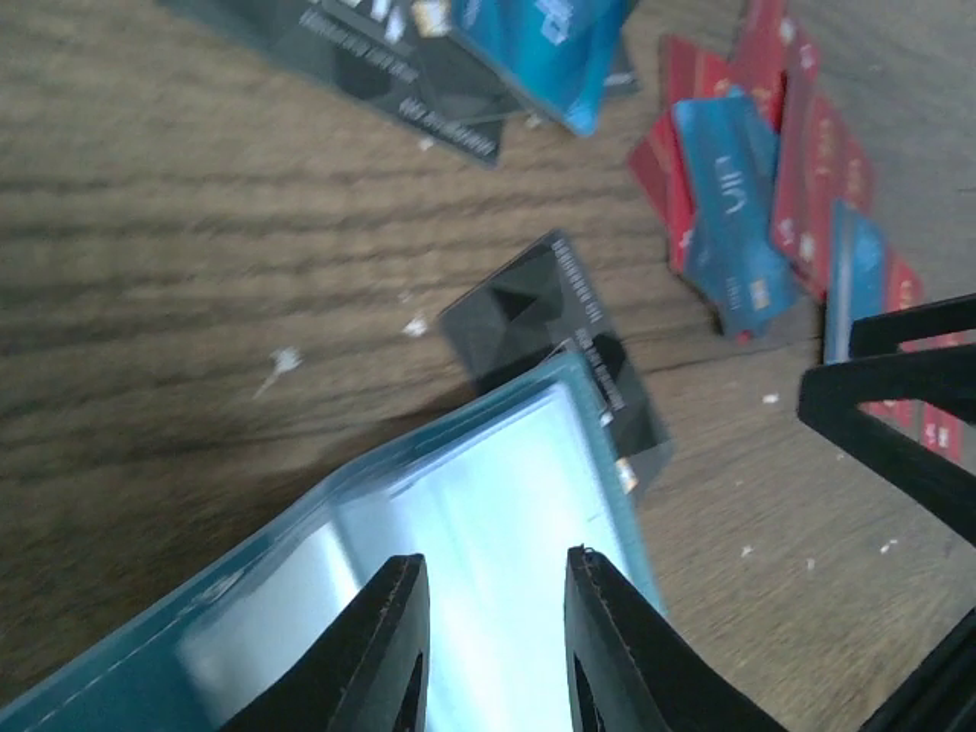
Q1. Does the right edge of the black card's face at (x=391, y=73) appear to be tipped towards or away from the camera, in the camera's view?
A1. Away

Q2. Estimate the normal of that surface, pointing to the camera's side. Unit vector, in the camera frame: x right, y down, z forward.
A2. x=0.55, y=-0.04, z=-0.83

